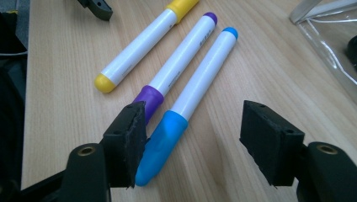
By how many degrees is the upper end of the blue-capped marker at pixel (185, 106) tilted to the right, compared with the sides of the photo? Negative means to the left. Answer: 32
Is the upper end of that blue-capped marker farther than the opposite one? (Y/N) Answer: Y
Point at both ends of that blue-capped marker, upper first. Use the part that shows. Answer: (233, 28) and (136, 184)
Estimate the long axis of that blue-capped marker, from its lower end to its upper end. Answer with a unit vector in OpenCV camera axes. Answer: [0.51, -0.79, 0.35]
